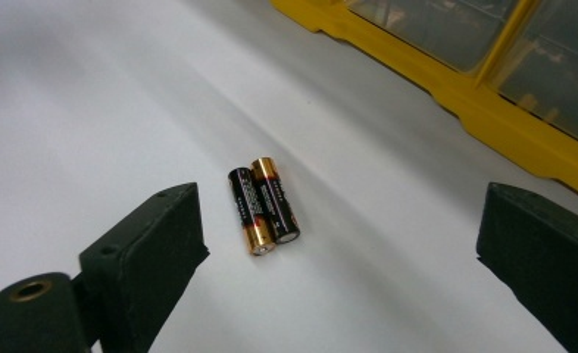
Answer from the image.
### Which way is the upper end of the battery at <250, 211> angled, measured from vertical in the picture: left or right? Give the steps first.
Ends: upper <237, 168>; lower <263, 254>
Result: left

